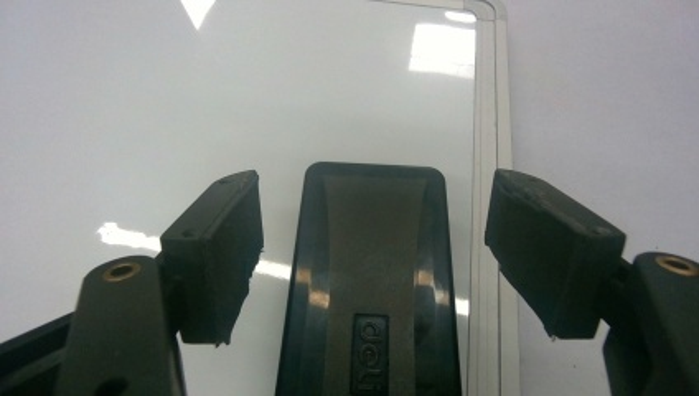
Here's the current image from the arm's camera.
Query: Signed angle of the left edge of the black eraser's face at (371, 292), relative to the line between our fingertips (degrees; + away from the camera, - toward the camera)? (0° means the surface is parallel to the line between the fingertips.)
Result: -1
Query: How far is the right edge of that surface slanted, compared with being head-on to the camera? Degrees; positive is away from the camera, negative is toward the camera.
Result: 5
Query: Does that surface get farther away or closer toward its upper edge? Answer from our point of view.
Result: Farther away.
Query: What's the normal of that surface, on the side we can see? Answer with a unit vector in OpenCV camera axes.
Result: x=0.03, y=-0.48, z=-0.88
